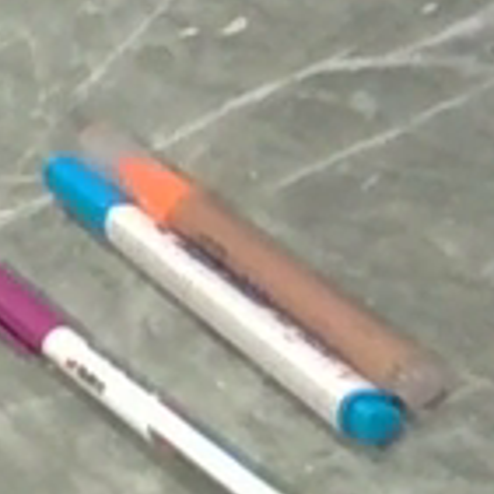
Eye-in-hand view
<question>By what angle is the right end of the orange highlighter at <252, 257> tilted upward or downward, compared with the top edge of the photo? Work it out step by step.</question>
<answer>Ends: right <443, 396>; left <80, 133>
Result: 36 degrees down</answer>
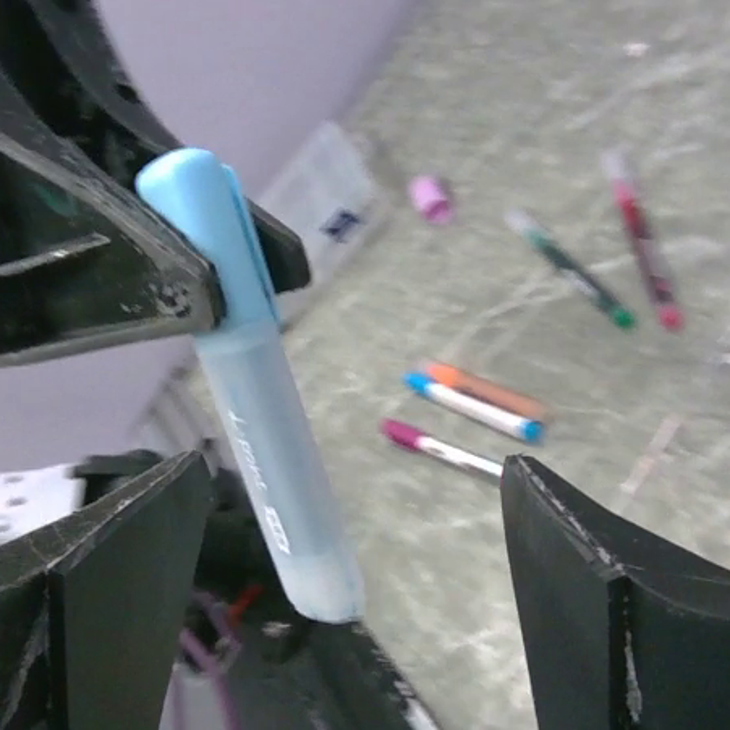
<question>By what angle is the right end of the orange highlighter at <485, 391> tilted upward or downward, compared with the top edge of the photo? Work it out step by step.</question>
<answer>Ends: right <546, 415>; left <426, 367>
Result: 22 degrees down</answer>
